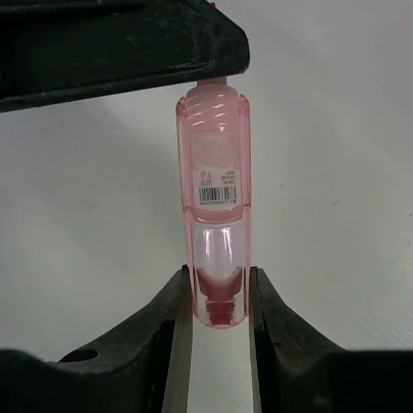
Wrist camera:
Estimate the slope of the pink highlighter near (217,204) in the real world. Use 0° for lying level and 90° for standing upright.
12 degrees.

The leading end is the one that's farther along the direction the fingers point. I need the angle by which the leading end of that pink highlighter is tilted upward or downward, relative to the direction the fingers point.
Up by 39 degrees.

